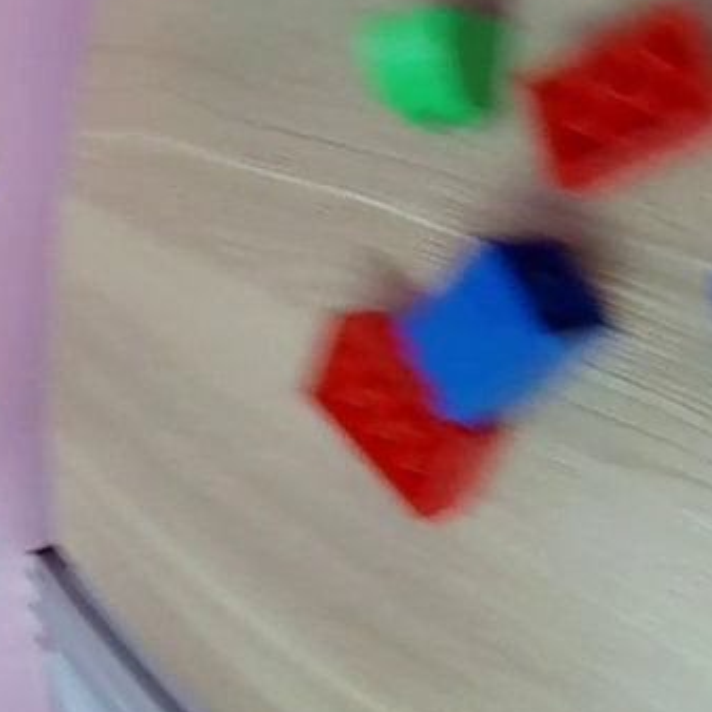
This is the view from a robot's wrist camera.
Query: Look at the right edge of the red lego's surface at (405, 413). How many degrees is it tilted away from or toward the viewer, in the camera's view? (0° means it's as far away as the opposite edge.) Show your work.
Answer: Normal (right, down, forward): x=-0.72, y=0.08, z=-0.69
Result: toward the viewer by 43°
